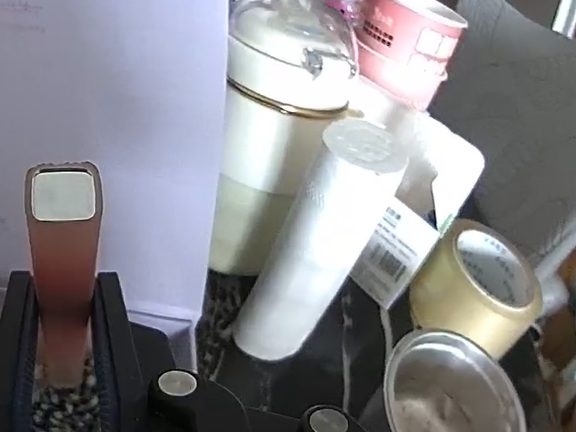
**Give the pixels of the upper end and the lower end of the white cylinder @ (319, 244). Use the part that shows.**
(375, 124) and (252, 358)

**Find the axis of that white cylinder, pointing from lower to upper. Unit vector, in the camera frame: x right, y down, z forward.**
x=0.35, y=-0.76, z=-0.56

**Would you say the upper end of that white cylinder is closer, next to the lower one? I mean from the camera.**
Yep.

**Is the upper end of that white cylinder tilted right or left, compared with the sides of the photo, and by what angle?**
28° right.

